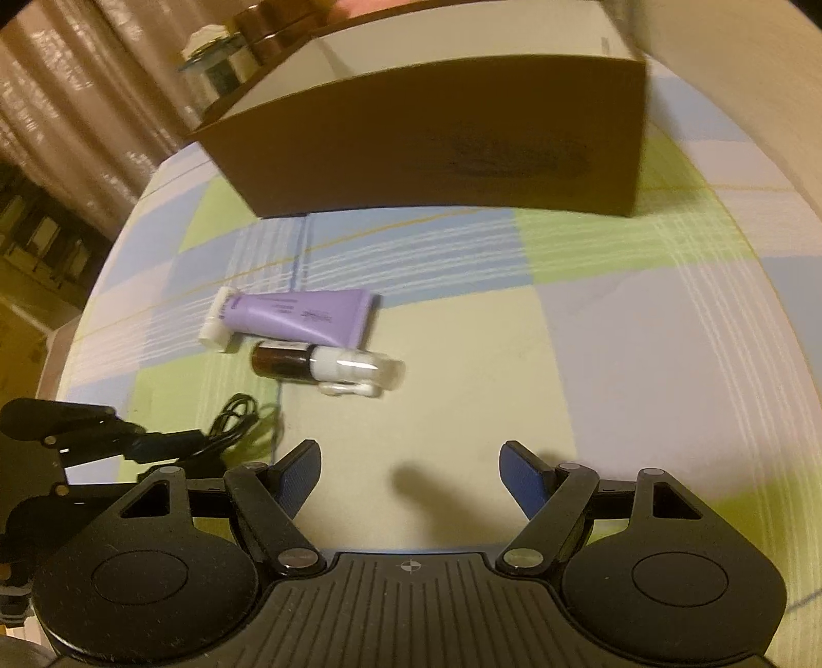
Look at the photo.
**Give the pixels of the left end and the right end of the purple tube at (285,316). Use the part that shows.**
(199,313) and (372,321)

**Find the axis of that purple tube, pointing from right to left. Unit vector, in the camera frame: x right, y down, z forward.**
x=-0.96, y=-0.07, z=0.27

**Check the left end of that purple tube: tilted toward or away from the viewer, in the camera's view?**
away

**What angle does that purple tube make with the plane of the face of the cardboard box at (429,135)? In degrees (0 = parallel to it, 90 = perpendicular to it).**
5°

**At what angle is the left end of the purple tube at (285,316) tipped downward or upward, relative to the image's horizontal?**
up by 3°

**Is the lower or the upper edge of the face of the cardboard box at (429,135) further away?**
lower

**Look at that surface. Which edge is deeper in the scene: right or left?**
left

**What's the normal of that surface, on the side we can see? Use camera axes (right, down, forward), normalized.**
x=-0.26, y=0.88, z=-0.40

